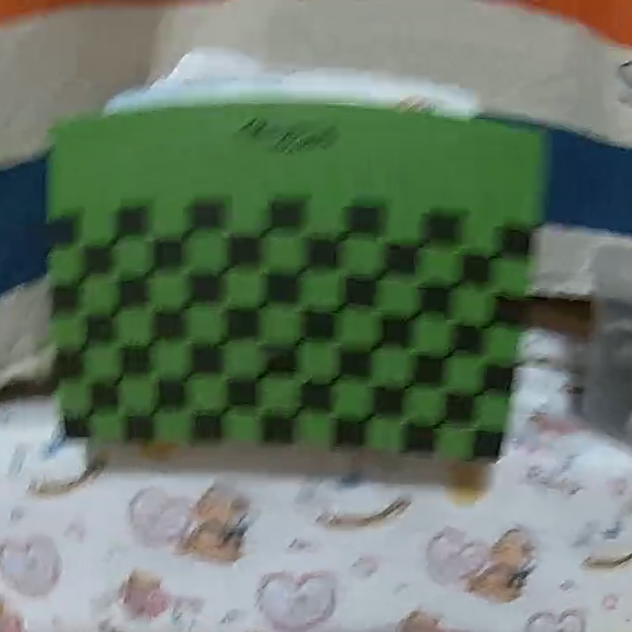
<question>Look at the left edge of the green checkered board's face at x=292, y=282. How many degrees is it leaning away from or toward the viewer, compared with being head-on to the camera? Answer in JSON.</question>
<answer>{"direction": "away", "degrees": 2}</answer>
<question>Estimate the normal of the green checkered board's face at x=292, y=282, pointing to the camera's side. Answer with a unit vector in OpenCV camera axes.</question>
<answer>(0.00, 0.10, -1.00)</answer>
